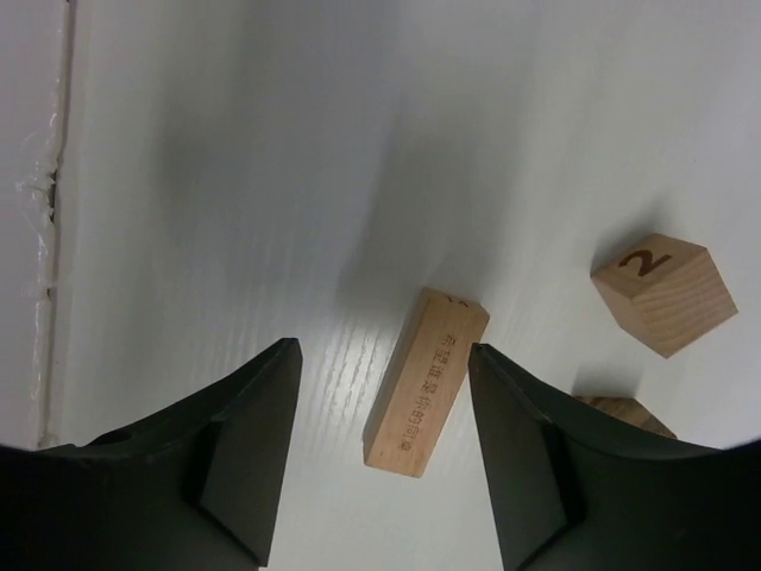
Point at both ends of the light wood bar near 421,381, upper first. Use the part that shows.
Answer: 456,294 and 384,474
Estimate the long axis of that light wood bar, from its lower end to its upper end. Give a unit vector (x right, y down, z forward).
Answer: (0.32, -0.92, -0.24)
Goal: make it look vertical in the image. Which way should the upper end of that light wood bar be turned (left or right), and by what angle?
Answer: turn it left by 22°
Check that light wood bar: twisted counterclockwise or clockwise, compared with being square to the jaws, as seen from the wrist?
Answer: clockwise
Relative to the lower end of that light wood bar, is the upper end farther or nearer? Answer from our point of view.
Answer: nearer
